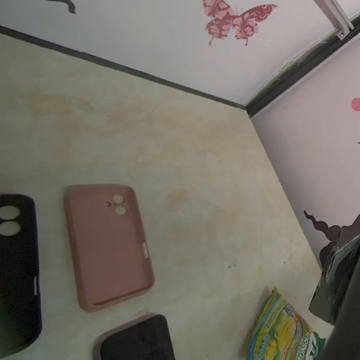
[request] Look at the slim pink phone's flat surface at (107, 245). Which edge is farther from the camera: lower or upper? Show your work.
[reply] Normal (right, down, forward): [0.58, -0.51, -0.64]
Result: Upper
